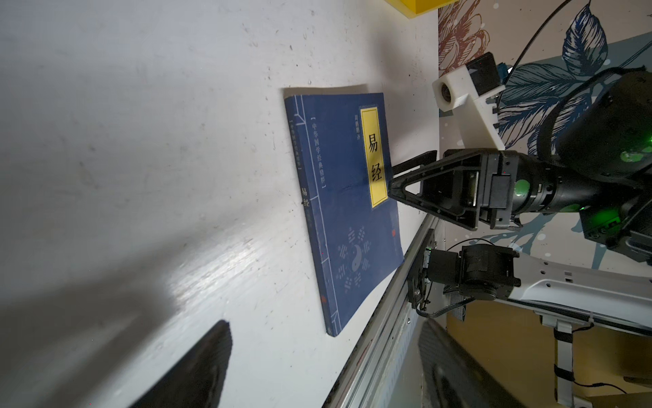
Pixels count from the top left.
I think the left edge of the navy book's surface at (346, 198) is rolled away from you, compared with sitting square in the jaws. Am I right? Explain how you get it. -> Normal (right, down, forward): (0.76, 0.07, -0.65)
Line between the fingertips: (1.00, 0.00, 0.02)
Result: nope
